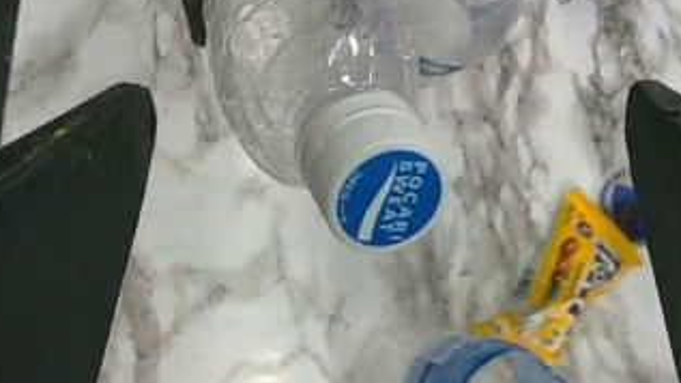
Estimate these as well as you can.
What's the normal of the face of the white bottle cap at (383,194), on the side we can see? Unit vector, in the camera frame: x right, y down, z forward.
x=0.26, y=0.65, z=-0.71
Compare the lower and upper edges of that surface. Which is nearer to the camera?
upper
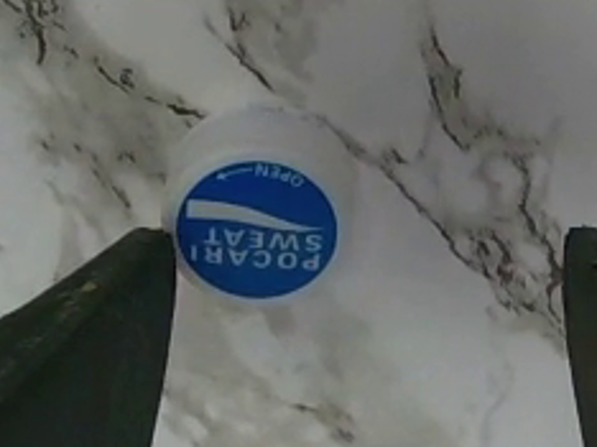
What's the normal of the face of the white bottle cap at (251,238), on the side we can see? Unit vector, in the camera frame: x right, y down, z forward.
x=0.03, y=0.55, z=-0.83
